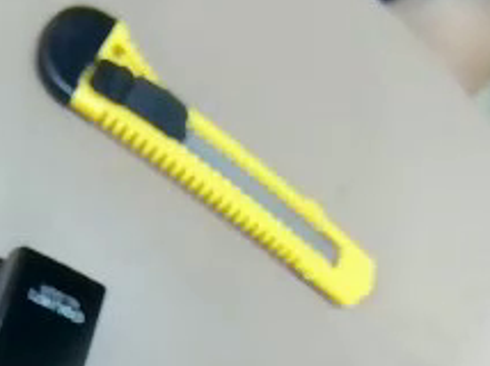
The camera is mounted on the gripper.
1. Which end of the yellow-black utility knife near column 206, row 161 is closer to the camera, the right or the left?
left
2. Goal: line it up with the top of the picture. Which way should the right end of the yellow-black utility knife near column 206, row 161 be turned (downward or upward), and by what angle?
turn it 38 degrees up
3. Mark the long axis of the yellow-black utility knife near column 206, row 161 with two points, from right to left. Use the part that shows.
column 365, row 296 and column 38, row 37
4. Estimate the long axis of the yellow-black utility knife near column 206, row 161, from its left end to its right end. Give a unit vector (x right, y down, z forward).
x=0.74, y=0.58, z=0.34
